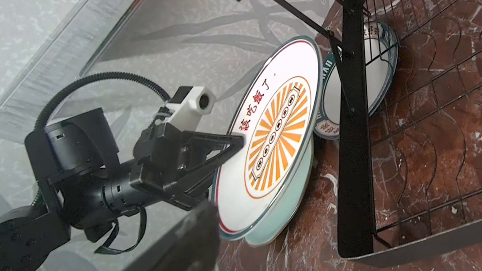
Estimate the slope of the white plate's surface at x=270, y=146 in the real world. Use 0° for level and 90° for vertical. 3°
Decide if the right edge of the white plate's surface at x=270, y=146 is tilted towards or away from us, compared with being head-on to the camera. Towards
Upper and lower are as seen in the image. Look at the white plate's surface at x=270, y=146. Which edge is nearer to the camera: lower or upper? The lower edge
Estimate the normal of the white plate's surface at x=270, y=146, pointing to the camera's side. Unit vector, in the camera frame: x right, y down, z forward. [-0.88, -0.33, -0.33]
